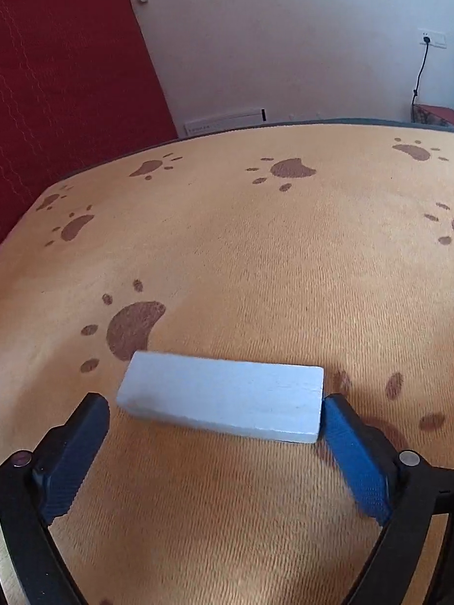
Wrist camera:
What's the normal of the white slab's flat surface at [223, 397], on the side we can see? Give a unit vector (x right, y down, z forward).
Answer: x=-0.21, y=-0.60, z=-0.77
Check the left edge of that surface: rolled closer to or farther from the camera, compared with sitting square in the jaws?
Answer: farther from the camera
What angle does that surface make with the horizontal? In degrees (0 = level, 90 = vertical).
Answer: 1 deg
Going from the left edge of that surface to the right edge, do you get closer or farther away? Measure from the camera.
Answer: closer
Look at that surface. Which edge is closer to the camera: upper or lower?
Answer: the lower edge
